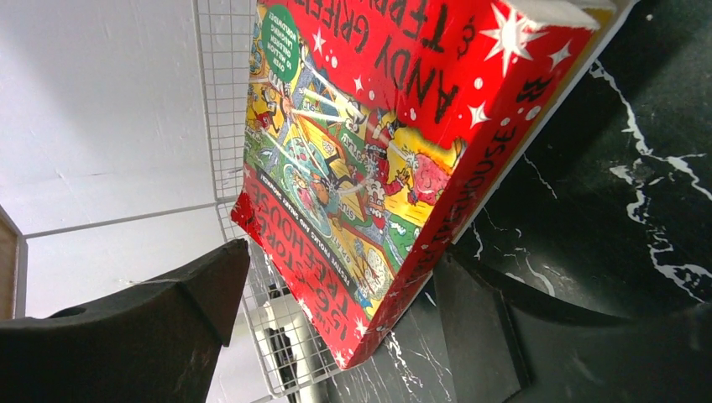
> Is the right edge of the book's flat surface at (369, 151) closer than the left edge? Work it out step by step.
Normal (right, down, forward): (-0.81, 0.26, -0.53)
Result: yep
